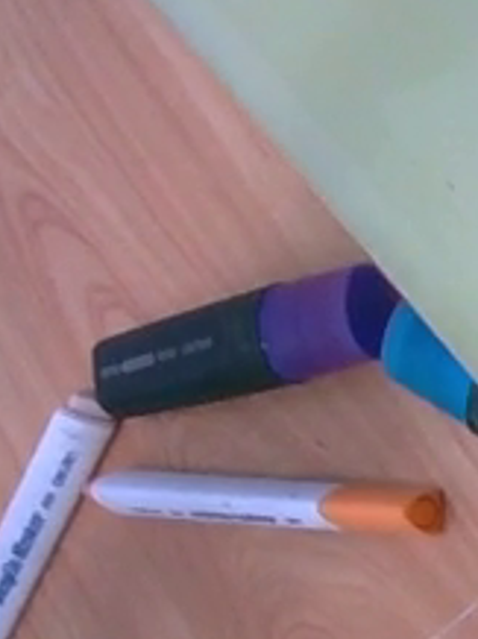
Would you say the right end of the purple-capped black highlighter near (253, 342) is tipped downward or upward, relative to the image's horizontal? Upward
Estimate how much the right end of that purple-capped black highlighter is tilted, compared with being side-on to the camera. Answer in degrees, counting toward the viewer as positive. 53
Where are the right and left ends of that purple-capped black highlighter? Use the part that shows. (400, 303) and (88, 386)
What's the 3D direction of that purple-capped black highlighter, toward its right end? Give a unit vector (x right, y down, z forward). [0.56, -0.22, -0.80]
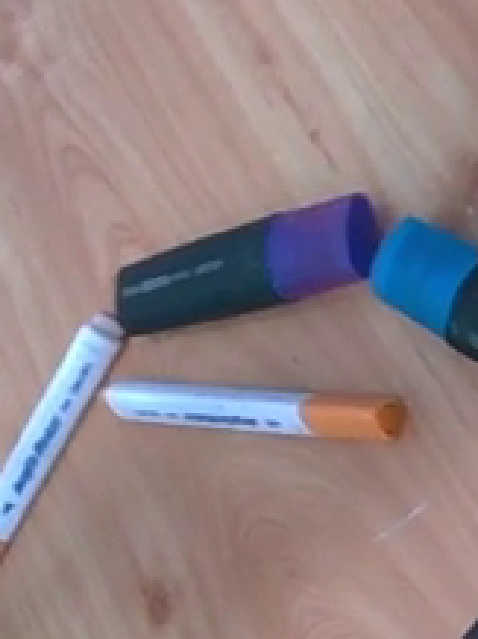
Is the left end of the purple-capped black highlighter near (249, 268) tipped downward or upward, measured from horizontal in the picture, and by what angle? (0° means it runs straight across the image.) 17° downward
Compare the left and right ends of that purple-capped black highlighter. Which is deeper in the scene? The left end
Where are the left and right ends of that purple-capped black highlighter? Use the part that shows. (113, 309) and (380, 229)
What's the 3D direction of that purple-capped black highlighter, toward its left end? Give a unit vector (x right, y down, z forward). [-0.68, 0.22, 0.70]
